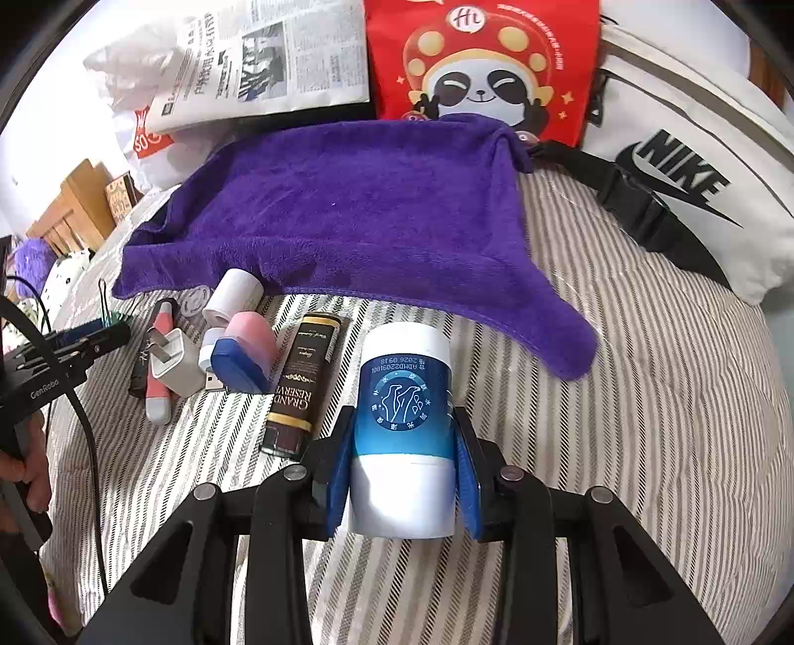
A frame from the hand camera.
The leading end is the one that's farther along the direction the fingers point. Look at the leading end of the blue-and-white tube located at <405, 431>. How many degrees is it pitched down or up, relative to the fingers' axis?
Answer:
47 degrees up
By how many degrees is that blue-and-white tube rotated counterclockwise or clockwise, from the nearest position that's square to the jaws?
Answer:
1 degree clockwise
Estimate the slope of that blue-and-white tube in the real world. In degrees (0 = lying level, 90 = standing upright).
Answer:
4 degrees
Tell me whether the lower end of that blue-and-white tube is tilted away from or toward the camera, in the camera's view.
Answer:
toward the camera
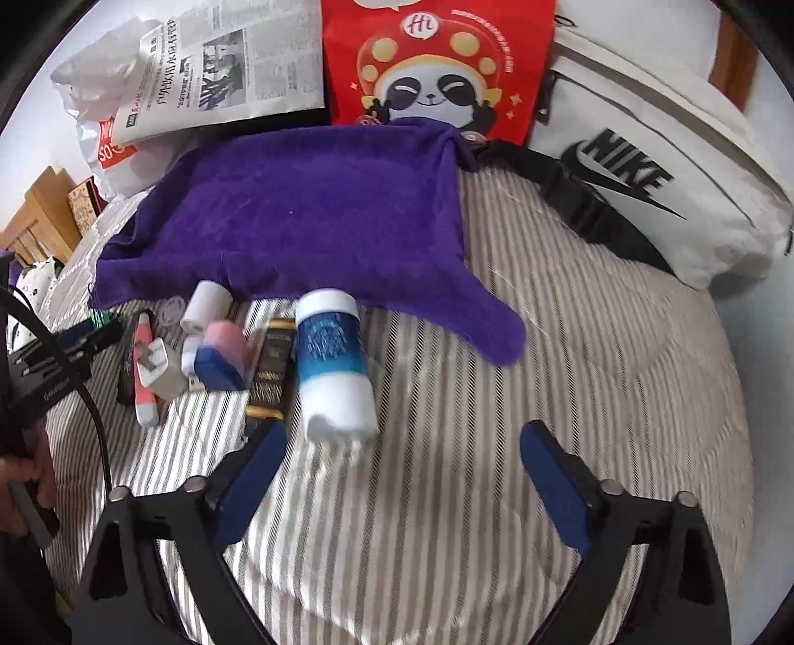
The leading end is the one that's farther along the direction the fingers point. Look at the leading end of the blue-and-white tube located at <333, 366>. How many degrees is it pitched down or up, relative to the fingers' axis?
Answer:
48 degrees up
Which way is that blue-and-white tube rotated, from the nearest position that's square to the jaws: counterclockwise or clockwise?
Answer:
counterclockwise
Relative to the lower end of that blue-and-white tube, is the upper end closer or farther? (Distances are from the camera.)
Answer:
farther
